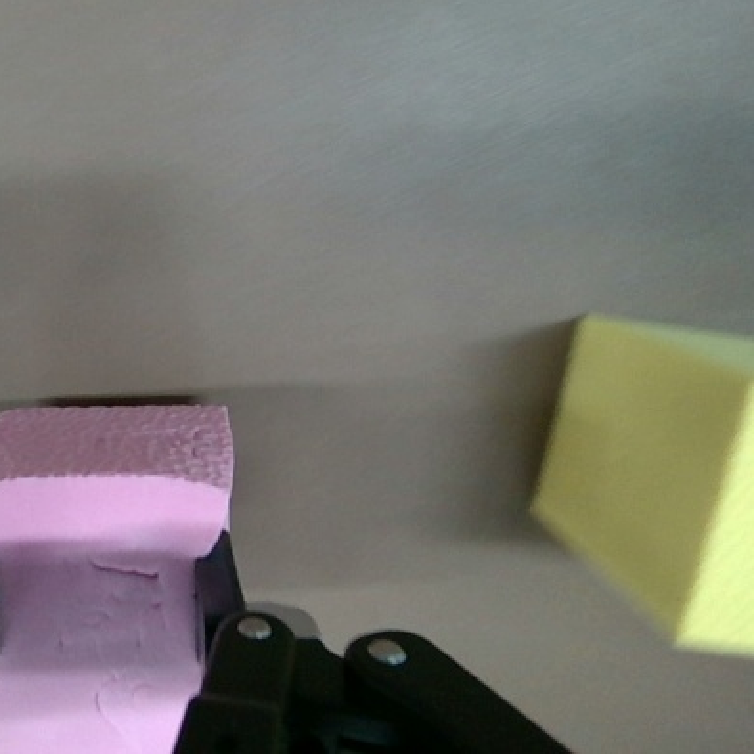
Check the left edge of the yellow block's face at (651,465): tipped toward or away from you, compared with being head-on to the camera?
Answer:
Away from me
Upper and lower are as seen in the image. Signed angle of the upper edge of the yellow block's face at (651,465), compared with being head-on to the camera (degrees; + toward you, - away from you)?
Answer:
-8
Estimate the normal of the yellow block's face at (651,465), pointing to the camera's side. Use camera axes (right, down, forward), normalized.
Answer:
[-0.93, -0.13, -0.34]
